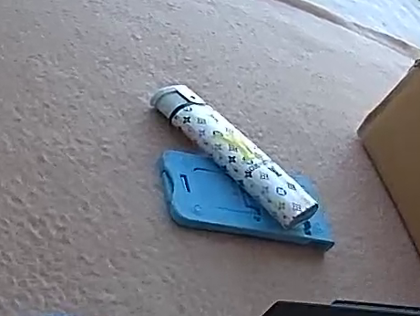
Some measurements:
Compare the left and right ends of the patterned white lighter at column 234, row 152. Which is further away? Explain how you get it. Ends: left column 159, row 85; right column 305, row 223
Axis, right to left (right, down, forward): (-0.67, -0.65, 0.36)
Result: the left end
